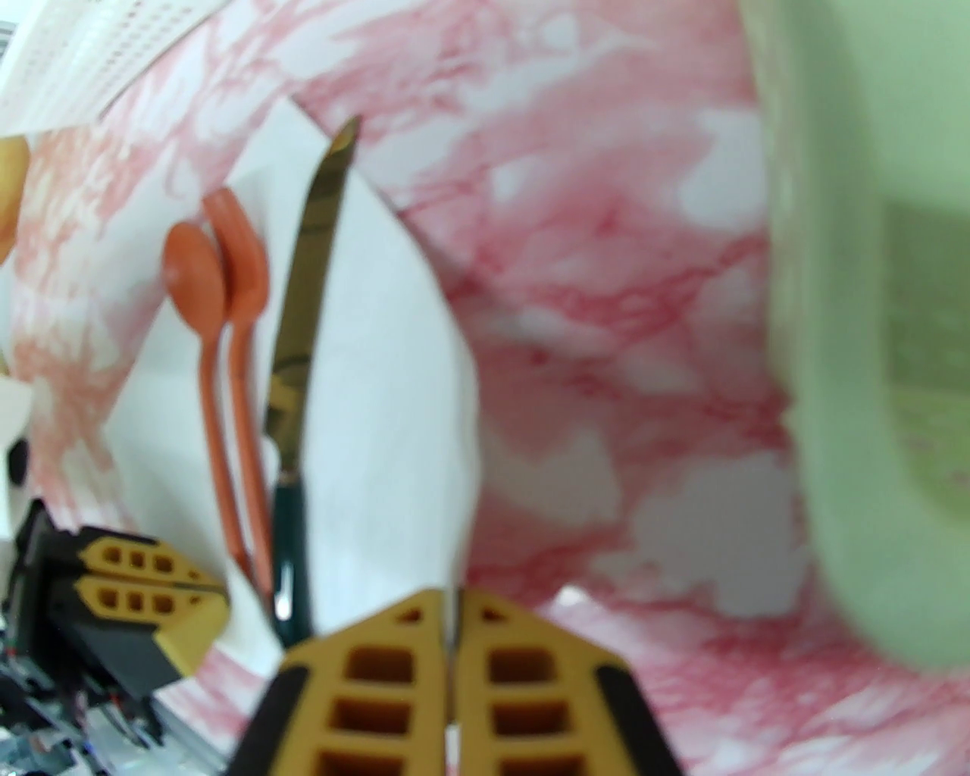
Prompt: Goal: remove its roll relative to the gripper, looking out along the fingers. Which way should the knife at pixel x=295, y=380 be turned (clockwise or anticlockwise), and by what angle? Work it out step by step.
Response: Ends: upper x=338, y=113; lower x=287, y=647
Axis, lower to upper (right, down, forward): [0.13, -0.99, -0.08]
Fingers: [-0.05, -0.50, 0.87]
Result: turn it anticlockwise by 8 deg

